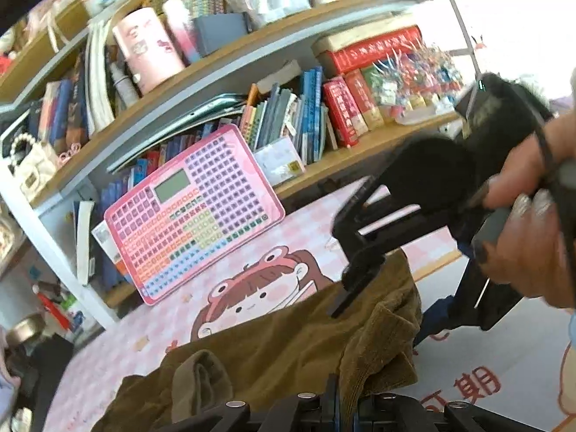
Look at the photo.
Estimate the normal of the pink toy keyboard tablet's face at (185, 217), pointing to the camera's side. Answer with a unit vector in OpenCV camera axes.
x=-0.03, y=-0.12, z=-0.99
